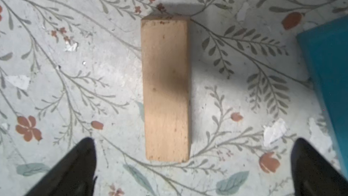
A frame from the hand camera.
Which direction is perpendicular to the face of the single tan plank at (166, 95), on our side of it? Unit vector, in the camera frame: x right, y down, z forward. x=-0.17, y=0.45, z=-0.88
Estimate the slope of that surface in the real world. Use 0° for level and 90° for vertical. 1°.
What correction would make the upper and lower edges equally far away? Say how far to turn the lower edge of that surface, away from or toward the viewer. Turn it toward the viewer by 27°.
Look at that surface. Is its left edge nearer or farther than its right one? Farther.
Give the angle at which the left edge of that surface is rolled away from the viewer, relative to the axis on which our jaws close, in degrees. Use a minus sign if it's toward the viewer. 6
